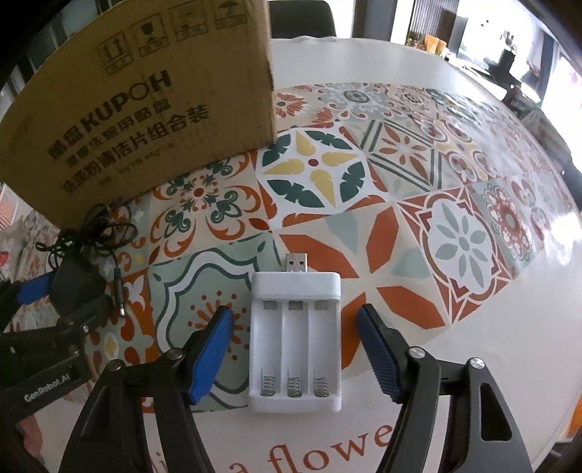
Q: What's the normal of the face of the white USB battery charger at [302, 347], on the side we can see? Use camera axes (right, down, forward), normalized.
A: [-0.22, -0.45, -0.87]
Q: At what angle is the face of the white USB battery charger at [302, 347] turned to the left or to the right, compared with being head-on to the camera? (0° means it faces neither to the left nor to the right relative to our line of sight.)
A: 10 deg left.
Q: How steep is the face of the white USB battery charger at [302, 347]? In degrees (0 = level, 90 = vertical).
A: 11 deg.
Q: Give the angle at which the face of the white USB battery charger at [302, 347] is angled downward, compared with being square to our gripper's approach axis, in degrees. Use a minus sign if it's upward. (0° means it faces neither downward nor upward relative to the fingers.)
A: -39
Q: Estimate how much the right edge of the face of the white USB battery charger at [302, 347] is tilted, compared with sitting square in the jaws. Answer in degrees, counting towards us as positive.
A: 12
